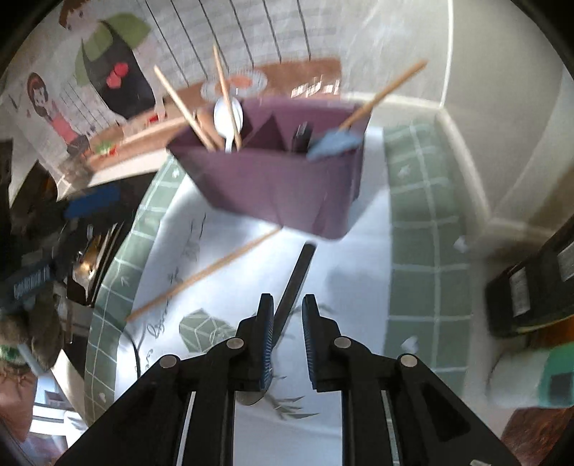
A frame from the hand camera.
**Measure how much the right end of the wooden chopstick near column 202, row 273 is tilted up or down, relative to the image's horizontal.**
31 deg up

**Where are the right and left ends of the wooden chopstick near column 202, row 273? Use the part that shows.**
column 282, row 228 and column 125, row 320

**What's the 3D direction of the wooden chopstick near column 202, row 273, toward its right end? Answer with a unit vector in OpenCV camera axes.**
[0.87, -0.49, 0.05]

